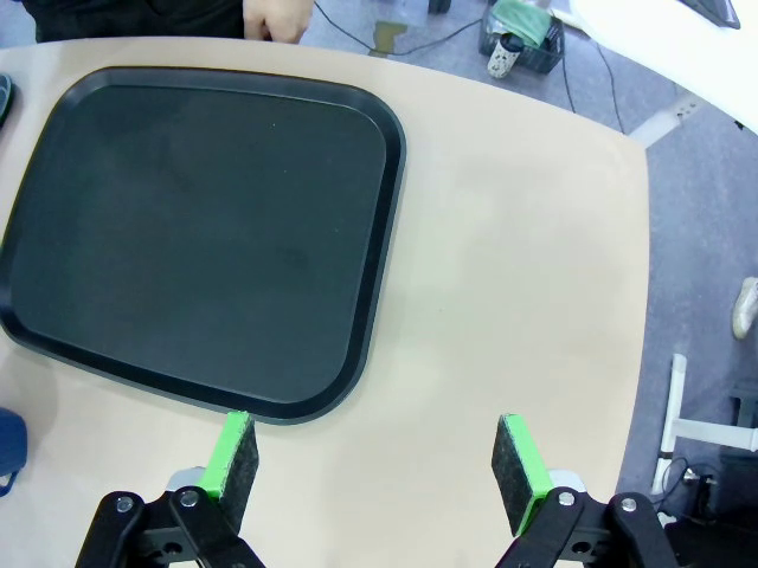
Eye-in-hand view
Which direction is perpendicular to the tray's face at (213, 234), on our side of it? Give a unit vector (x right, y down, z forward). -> (0.08, -0.16, -0.98)
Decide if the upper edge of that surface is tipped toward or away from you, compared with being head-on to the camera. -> Away
